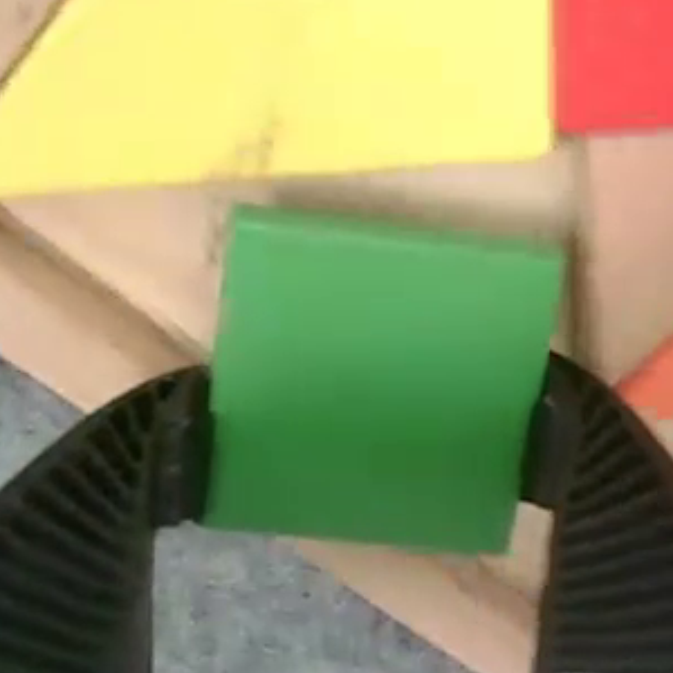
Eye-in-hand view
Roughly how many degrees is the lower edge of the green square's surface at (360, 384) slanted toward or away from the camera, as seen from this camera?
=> Away by 26°
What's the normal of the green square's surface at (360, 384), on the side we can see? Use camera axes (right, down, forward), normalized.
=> x=-0.02, y=0.39, z=-0.92
